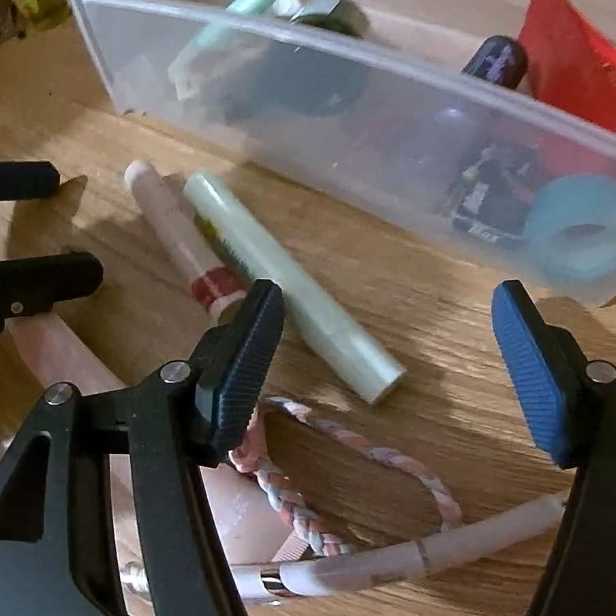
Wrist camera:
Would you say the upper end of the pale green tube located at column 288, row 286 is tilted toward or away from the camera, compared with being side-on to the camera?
Away from the camera
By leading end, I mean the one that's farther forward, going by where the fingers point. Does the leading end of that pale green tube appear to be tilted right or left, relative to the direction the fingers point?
Left
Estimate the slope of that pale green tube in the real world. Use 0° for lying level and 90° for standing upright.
1 deg
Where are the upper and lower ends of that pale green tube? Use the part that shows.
column 195, row 173 and column 389, row 390
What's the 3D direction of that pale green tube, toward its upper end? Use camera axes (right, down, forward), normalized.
[-0.62, -0.68, 0.39]
